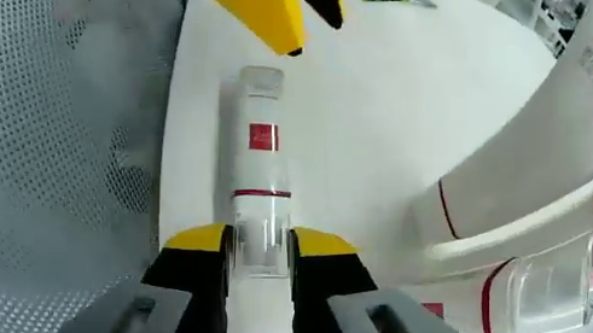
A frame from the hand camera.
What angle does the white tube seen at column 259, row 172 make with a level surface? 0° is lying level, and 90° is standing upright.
6 deg
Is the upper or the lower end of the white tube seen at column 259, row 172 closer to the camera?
Lower
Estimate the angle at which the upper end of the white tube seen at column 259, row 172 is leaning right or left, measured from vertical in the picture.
Left by 2 deg
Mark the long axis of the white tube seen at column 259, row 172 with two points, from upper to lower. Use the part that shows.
column 257, row 66 and column 263, row 277
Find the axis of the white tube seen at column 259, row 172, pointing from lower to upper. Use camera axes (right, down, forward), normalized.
[-0.08, -0.96, 0.28]
